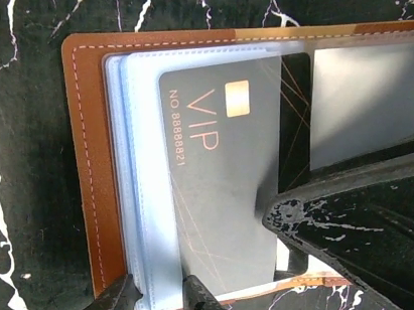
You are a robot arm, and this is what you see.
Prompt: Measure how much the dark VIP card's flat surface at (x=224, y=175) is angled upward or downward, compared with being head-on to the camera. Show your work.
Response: Normal (right, down, forward): [0.34, 0.15, -0.93]
Result: 12 degrees downward.

